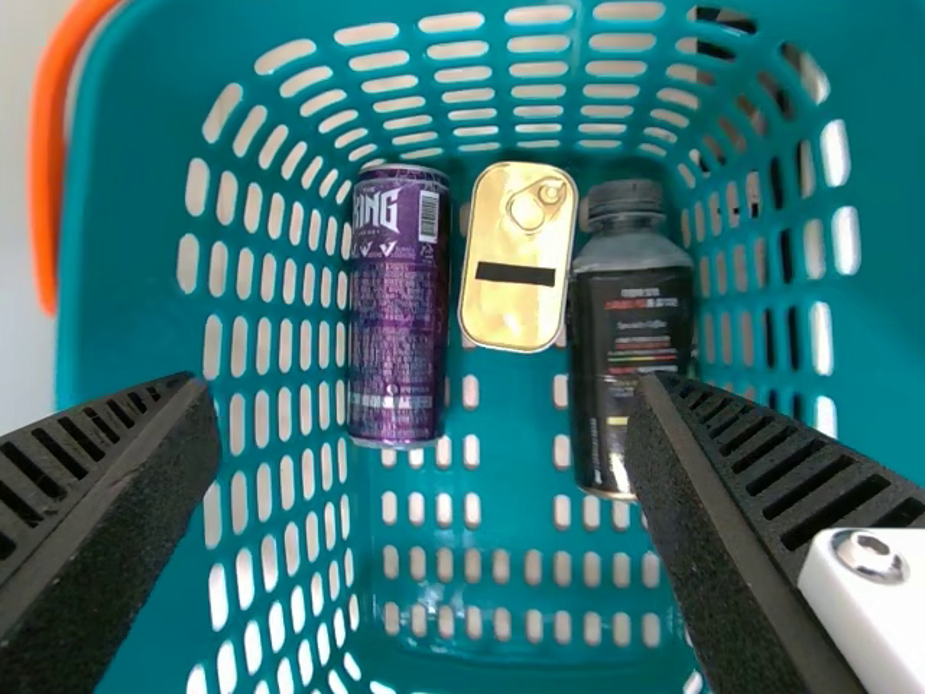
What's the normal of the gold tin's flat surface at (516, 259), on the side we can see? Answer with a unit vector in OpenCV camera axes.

(-0.07, 0.03, -1.00)

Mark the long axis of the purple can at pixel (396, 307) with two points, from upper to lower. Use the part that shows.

(398, 164) and (395, 447)

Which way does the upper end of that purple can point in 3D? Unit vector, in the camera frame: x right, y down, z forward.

(0.02, -1.00, -0.09)

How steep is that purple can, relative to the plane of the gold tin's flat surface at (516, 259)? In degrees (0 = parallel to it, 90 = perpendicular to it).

4°

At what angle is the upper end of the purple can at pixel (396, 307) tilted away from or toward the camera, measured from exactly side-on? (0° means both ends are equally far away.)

2° toward

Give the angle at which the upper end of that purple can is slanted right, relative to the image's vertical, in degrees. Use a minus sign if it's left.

1

